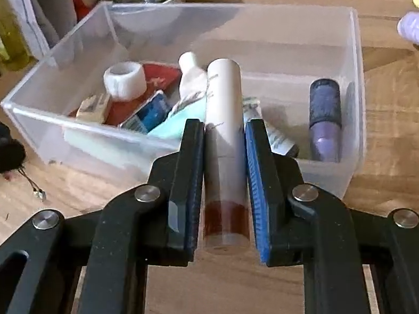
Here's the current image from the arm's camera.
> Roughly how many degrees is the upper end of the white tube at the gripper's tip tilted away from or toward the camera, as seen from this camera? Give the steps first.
Ends: upper 224,58; lower 225,251
Axis, lower to upper (right, down, forward): [0.03, -0.87, 0.50]
Result: Away by 33°.
